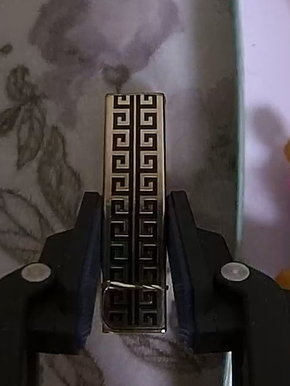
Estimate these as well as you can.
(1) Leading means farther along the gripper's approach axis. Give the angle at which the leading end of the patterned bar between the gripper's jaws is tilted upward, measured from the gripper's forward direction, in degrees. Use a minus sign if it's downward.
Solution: 54
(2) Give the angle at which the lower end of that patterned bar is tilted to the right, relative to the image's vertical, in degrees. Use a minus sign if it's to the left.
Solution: -2
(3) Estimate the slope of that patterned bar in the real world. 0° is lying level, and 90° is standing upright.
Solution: 5 deg
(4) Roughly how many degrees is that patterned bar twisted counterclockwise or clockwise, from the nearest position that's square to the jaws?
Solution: 3 deg CW
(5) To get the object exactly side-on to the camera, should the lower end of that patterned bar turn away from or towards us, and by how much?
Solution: Turn it 5 deg away from us
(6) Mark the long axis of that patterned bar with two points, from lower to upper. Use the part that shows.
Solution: (130, 332) and (140, 93)
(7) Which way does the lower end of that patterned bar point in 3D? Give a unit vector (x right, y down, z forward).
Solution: [-0.03, 0.99, -0.13]
